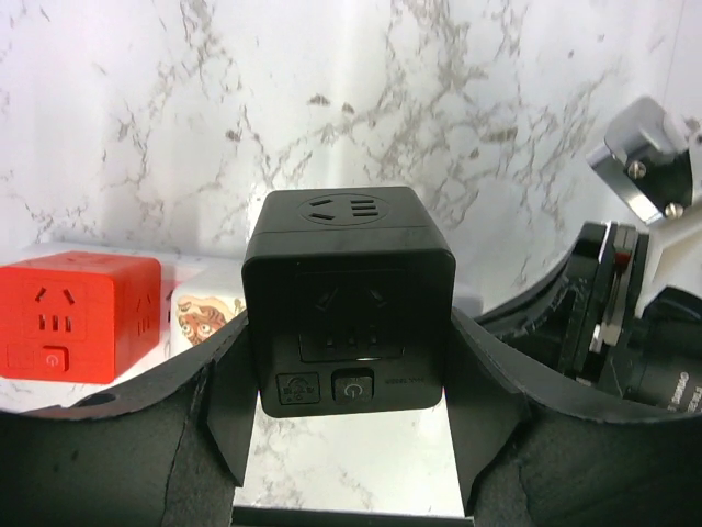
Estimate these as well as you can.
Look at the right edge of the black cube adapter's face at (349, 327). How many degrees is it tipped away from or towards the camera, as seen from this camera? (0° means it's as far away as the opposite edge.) 4° away.
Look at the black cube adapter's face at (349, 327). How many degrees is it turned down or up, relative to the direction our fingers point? 26° up.
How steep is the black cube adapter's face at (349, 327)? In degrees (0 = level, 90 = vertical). 15°.
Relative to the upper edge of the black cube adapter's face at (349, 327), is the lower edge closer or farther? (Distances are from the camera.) Farther.
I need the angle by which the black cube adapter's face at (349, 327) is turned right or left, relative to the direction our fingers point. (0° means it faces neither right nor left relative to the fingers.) 5° right.
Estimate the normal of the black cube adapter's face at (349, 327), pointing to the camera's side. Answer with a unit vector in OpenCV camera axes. x=0.06, y=0.41, z=-0.91
